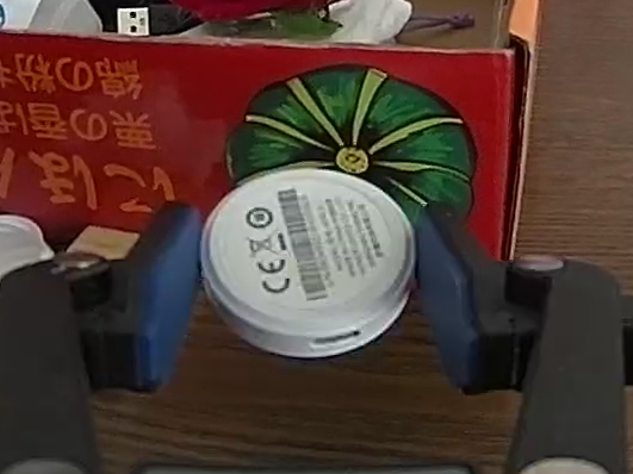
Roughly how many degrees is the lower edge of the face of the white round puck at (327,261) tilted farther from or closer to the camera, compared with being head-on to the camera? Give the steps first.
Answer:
Normal (right, down, forward): (-0.05, -0.67, -0.74)
Result: Closer by 41°.
